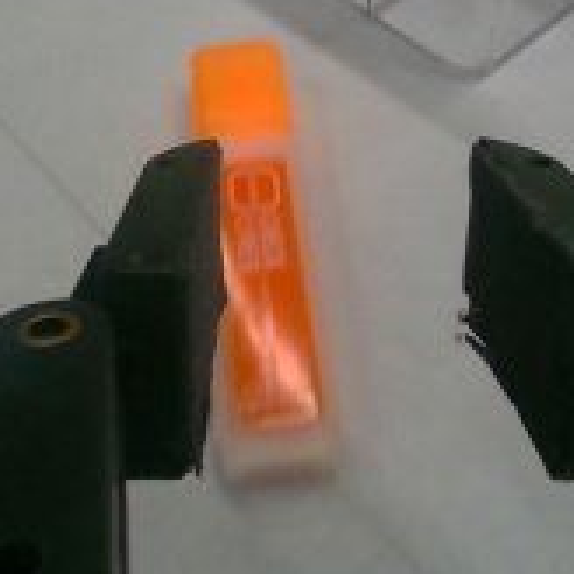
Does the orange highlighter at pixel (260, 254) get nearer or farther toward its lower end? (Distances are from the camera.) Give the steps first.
Ends: lower (283, 478); upper (239, 44)
Axis, upper to lower (right, down, forward): (0.11, 0.88, -0.47)
Result: nearer
